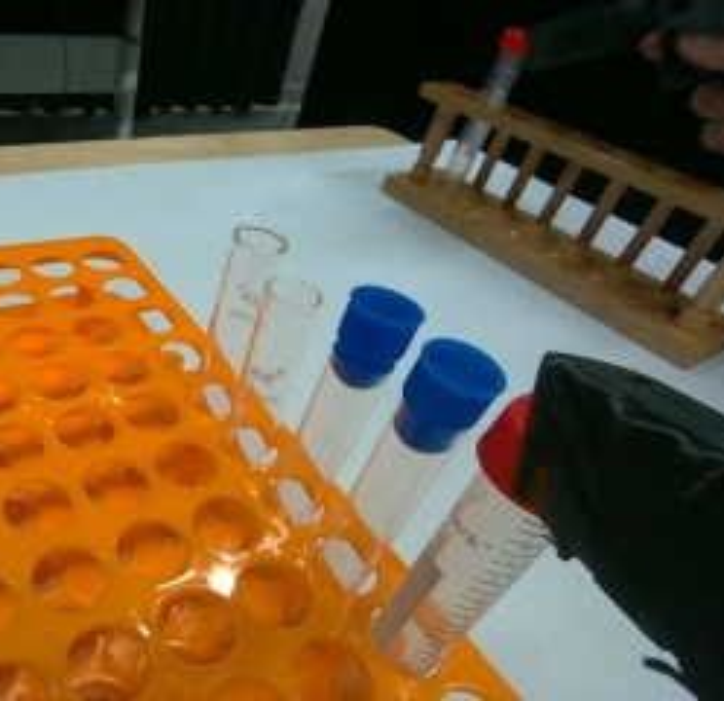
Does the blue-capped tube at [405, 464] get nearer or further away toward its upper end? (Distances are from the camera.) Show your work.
Ends: upper [476, 348]; lower [334, 578]
Axis, lower to upper (right, down, forward): [0.32, -0.74, -0.59]
Result: Nearer
